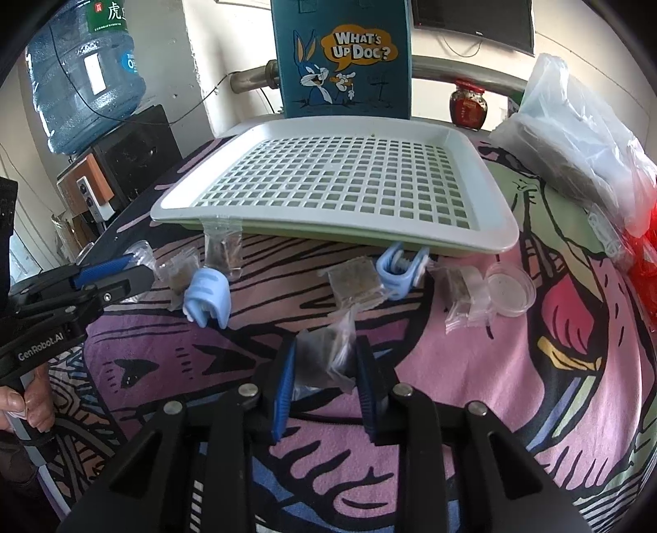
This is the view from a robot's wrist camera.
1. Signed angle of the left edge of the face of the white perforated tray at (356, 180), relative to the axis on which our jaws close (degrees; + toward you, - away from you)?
-6
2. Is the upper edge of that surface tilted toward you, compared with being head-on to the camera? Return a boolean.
False
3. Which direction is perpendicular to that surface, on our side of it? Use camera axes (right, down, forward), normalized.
x=-0.09, y=-0.67, z=-0.74
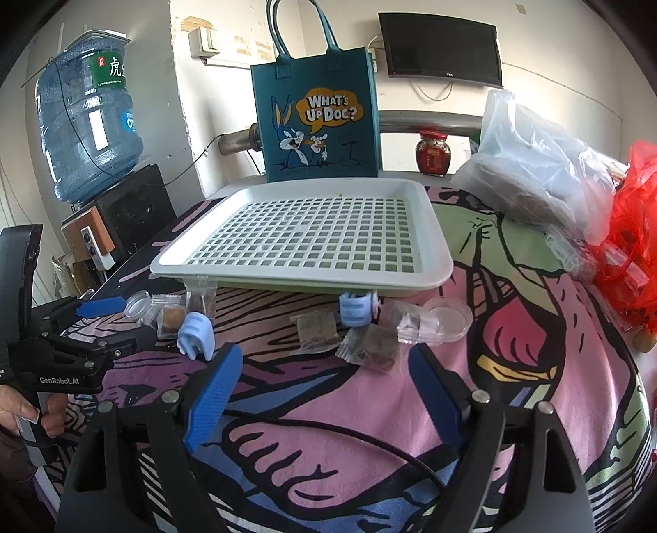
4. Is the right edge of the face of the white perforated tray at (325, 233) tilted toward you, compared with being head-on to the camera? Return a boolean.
True
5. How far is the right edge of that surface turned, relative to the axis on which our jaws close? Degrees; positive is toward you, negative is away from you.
7
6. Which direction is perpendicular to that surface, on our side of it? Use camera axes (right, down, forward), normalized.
x=-0.11, y=-0.81, z=-0.58
